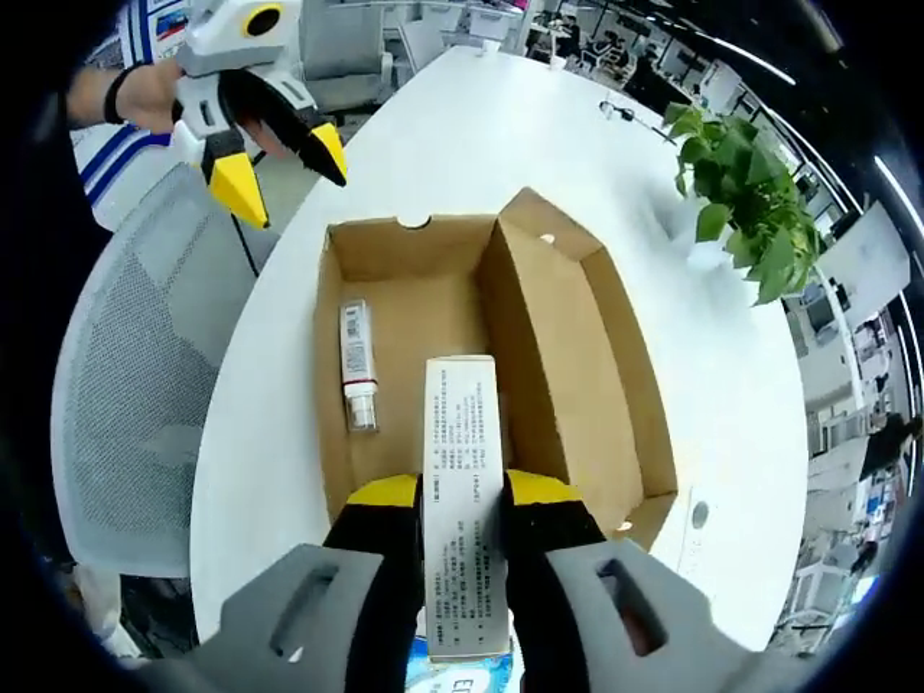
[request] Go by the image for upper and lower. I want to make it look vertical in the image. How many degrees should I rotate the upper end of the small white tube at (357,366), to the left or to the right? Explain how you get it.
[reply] Ends: upper (354,299); lower (365,431)
Result: Turn it right by 5°
